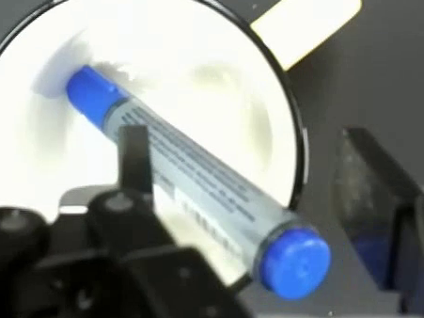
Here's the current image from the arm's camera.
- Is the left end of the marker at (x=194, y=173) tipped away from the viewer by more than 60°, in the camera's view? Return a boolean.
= False
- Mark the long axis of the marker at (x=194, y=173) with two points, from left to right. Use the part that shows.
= (x=77, y=69) and (x=319, y=284)
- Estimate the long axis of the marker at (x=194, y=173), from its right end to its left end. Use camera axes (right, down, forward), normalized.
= [-0.54, -0.44, 0.71]
